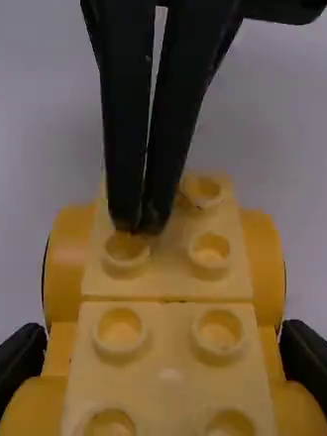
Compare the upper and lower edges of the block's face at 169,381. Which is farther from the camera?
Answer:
upper
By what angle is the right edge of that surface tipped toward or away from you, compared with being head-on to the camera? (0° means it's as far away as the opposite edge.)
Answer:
0°
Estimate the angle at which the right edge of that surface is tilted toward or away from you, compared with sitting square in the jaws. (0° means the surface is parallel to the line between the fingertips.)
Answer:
0°
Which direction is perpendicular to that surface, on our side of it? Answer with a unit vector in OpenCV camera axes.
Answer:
[-0.01, -0.66, -0.75]
